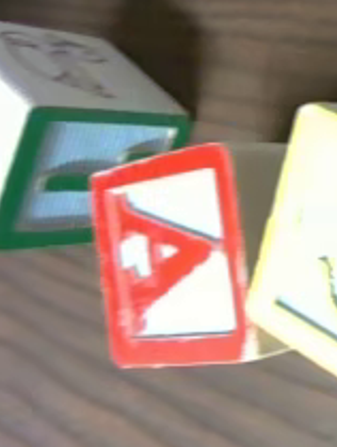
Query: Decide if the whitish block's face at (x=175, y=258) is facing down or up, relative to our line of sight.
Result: down
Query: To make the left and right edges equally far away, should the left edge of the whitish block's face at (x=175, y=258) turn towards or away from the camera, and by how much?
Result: turn it towards the camera by 53 deg
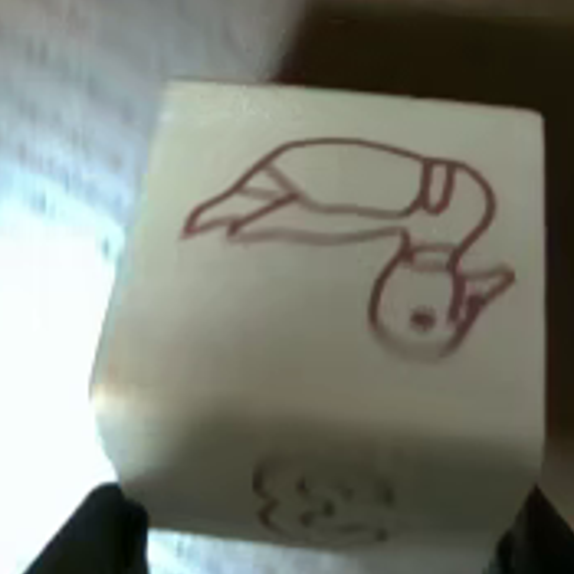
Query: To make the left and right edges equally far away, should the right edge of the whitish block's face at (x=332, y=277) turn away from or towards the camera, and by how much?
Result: turn it away from the camera by 1 deg
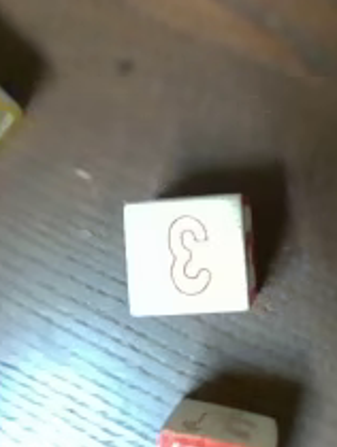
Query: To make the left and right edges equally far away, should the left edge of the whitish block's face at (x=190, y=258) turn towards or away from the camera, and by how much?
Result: turn it towards the camera by 9 deg
